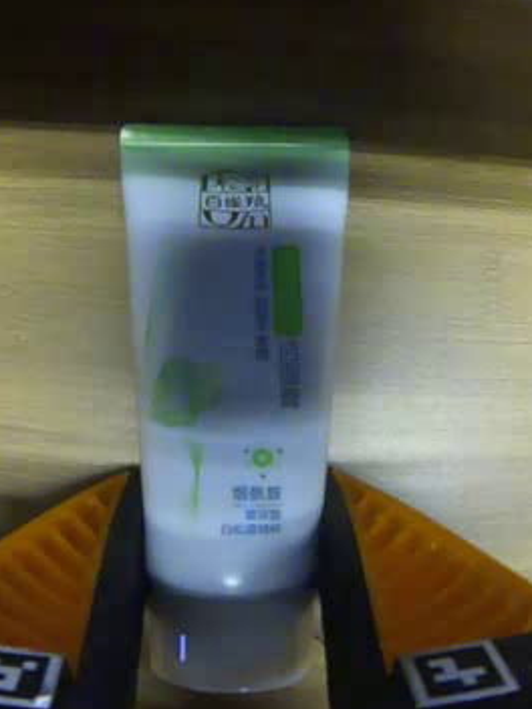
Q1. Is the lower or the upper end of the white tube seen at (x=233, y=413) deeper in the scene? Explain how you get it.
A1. Ends: lower (x=219, y=695); upper (x=245, y=126)
Axis, upper to lower (right, down, forward): x=-0.04, y=0.96, z=0.27
Result: the lower end

